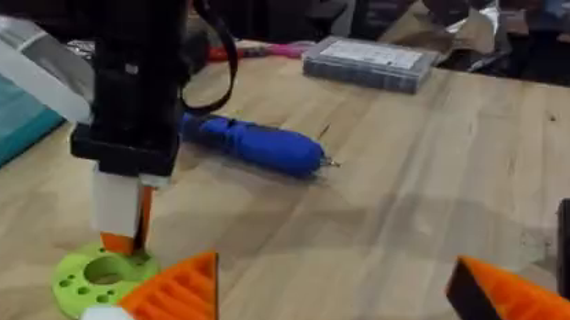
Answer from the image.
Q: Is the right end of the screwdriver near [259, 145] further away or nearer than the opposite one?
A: Nearer
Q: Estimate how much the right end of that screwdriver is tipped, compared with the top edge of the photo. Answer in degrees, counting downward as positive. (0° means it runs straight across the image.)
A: 15
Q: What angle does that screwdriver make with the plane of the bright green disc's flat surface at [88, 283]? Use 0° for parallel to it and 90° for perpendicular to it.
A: 1 degree
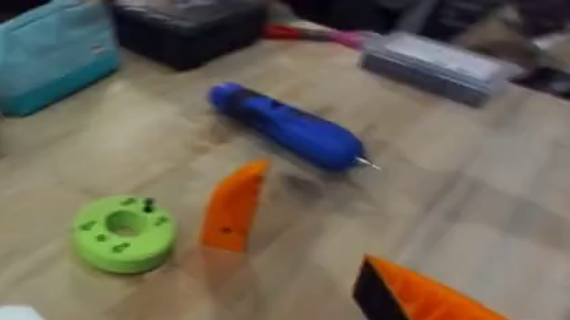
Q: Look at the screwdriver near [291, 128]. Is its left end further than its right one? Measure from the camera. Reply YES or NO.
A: YES
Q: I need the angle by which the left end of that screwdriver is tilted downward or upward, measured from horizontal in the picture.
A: 26 degrees up
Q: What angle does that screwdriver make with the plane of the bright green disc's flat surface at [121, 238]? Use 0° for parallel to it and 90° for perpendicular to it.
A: 0 degrees
